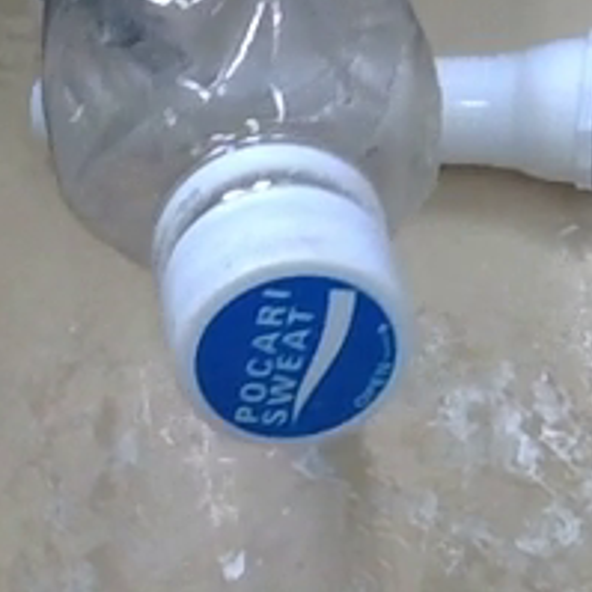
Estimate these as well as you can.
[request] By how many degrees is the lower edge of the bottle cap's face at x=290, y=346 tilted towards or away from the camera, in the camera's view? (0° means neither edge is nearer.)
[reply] 31 deg away
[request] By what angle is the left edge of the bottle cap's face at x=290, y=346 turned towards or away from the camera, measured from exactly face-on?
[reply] 7 deg towards
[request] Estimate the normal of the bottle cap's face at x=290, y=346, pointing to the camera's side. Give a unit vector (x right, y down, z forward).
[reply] (0.11, 0.47, -0.87)
